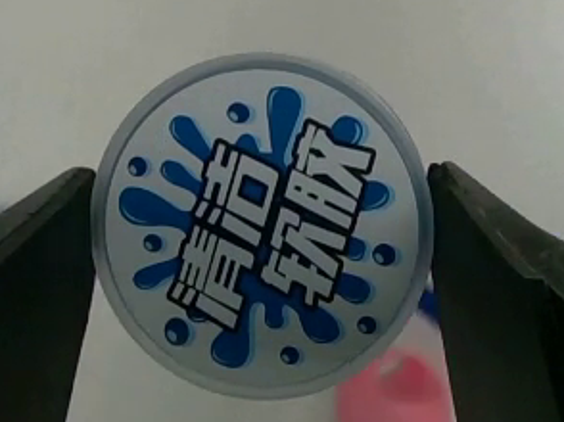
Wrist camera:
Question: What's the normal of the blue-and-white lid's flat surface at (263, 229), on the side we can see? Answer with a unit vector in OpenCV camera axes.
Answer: [-0.11, 0.15, -0.98]

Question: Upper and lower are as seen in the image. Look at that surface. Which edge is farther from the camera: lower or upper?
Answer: lower

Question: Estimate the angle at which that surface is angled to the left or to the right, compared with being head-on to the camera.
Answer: left by 8 degrees

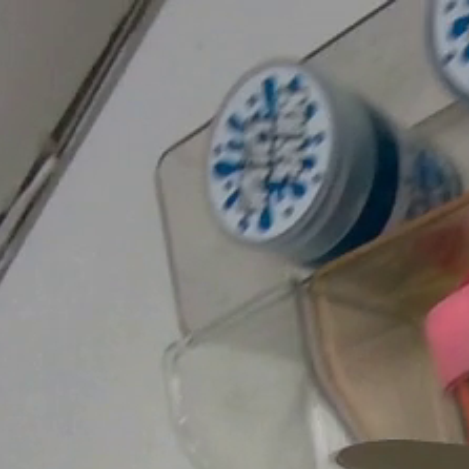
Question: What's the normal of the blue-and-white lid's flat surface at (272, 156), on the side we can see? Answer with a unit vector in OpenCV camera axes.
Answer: [-0.74, -0.25, -0.63]

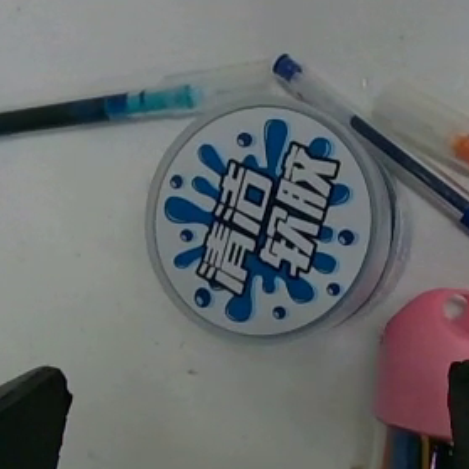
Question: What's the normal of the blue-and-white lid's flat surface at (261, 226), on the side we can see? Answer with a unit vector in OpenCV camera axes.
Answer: [-0.35, -0.05, -0.93]

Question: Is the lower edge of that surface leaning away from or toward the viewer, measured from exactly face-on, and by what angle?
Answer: toward by 4 degrees

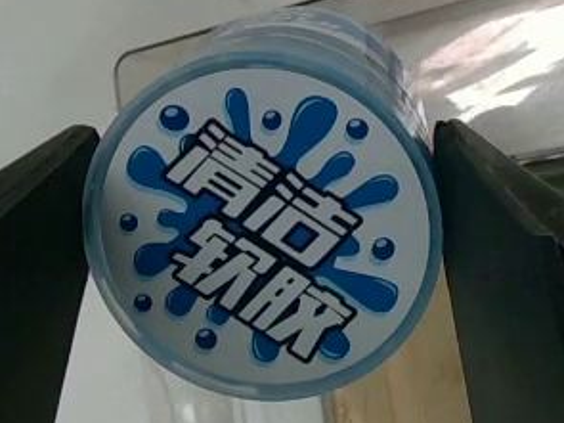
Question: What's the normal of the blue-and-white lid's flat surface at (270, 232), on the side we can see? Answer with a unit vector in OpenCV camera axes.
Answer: [-0.17, 0.31, -0.93]

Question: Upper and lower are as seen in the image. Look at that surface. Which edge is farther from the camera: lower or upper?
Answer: lower

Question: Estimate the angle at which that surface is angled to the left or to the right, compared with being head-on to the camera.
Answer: left by 11 degrees

